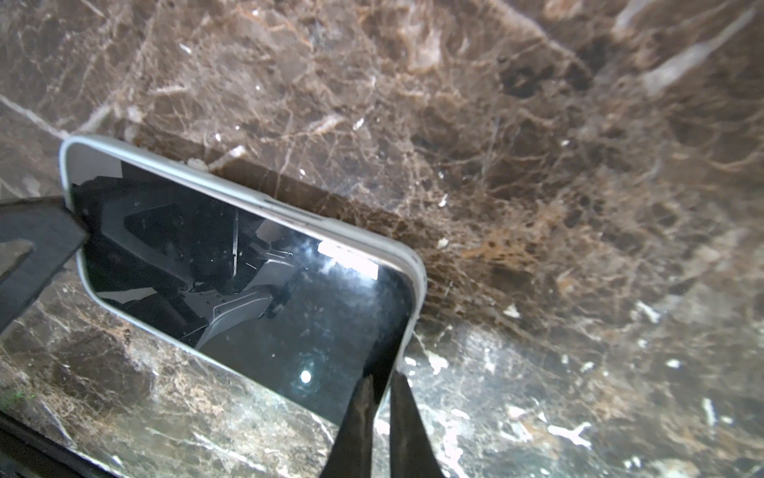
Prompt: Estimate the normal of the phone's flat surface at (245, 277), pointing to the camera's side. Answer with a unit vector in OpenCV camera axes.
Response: (-0.24, 0.29, -0.93)

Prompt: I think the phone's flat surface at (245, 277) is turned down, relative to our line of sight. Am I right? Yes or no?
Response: Yes

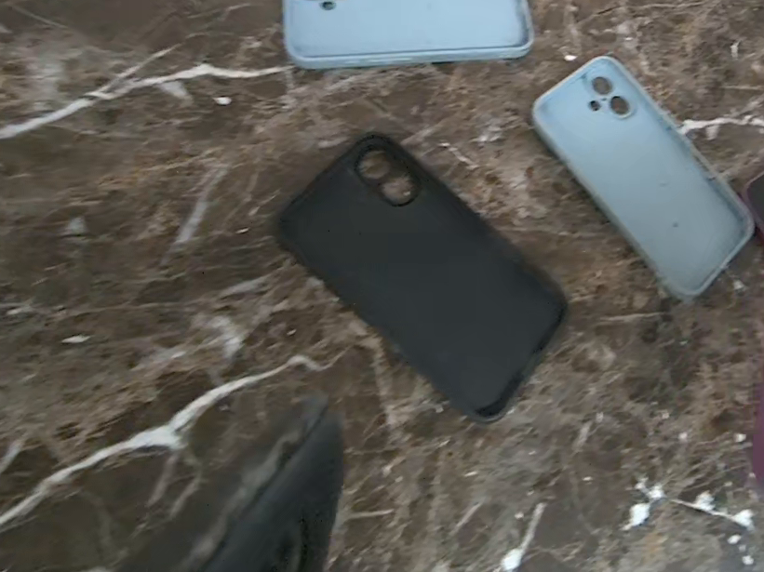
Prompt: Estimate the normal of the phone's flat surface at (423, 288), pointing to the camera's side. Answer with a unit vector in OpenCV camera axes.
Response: (-0.01, -0.27, -0.96)

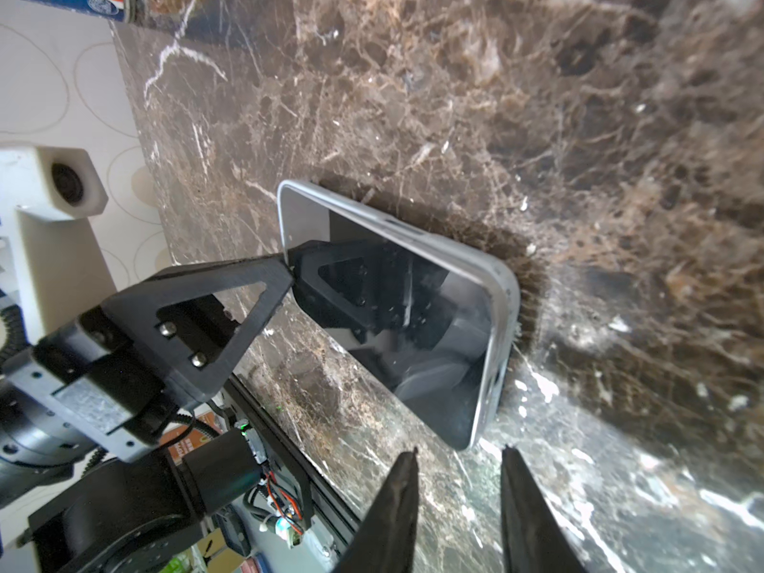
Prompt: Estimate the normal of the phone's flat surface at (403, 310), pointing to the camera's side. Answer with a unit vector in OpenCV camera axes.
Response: (-0.77, 0.28, -0.57)

